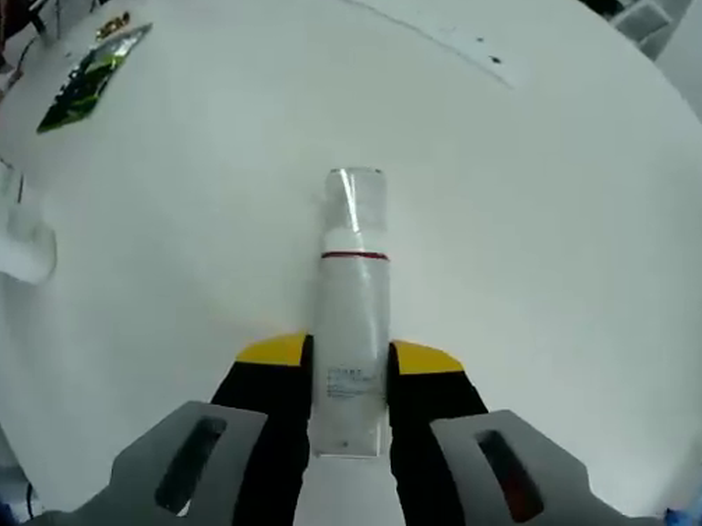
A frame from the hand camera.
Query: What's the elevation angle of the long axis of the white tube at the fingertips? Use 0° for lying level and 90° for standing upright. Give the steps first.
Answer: Ends: upper (355,169); lower (348,455)
Axis, lower to upper (right, down, forward): x=0.02, y=-0.96, z=0.29
Up: x=0.04, y=-0.25, z=-0.97
Result: 2°
